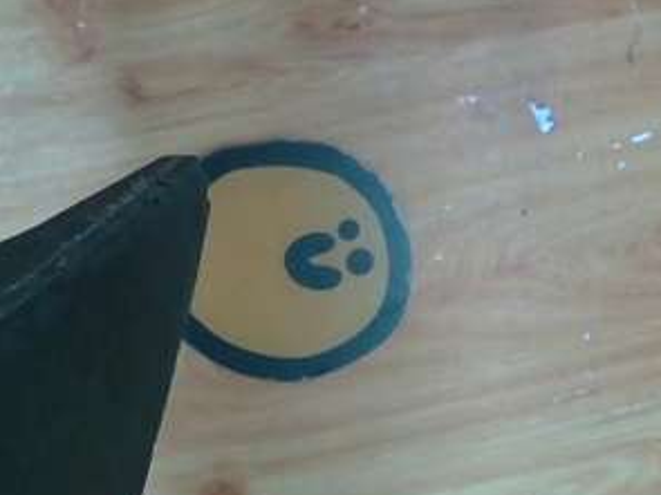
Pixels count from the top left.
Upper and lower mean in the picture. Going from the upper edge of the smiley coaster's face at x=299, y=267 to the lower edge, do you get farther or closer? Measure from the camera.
farther
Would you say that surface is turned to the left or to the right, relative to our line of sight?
right
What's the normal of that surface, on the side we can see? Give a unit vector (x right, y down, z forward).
x=0.18, y=0.21, z=-0.96
